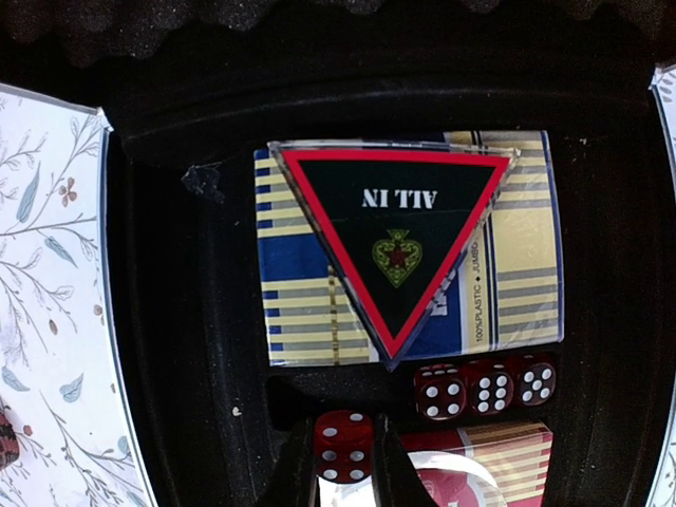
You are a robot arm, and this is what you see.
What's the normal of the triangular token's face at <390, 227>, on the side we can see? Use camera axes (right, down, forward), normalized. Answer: x=-0.09, y=0.00, z=-1.00
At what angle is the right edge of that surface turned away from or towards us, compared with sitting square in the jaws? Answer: Towards by 5 degrees.
